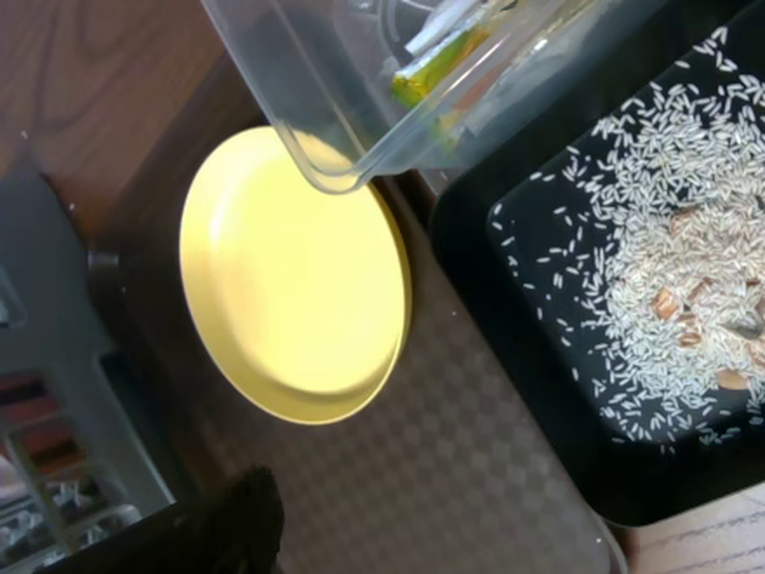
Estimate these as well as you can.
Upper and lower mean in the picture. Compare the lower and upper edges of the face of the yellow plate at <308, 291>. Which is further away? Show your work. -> Normal (right, down, forward): [-0.62, 0.18, -0.77]
Result: the lower edge
